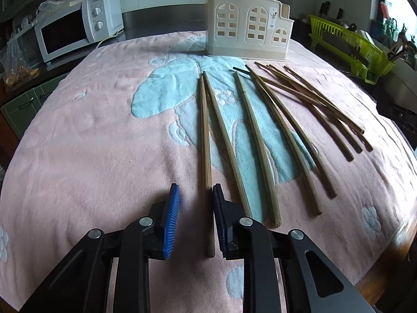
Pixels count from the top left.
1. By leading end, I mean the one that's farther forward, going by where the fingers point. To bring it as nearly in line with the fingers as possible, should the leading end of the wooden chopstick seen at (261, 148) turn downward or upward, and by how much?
turn it 34 deg downward
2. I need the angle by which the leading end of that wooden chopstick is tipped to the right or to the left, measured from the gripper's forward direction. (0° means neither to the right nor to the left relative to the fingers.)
2 deg to the right
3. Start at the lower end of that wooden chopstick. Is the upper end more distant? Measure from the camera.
yes
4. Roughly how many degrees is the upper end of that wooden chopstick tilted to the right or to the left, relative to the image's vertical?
15 deg to the left
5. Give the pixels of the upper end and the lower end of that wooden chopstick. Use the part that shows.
(235, 71) and (277, 227)
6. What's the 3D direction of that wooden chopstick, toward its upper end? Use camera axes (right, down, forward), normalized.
(-0.01, -0.80, 0.61)
